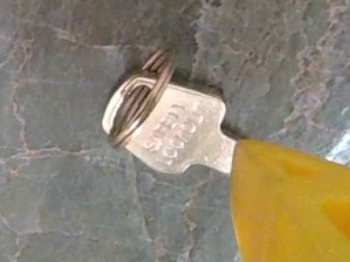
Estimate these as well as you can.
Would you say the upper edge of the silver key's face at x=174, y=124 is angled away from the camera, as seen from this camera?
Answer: no
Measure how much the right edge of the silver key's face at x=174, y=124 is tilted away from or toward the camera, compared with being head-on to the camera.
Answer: toward by 3°
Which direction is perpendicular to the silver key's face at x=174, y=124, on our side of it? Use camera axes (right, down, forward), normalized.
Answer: (-0.04, 0.61, -0.79)
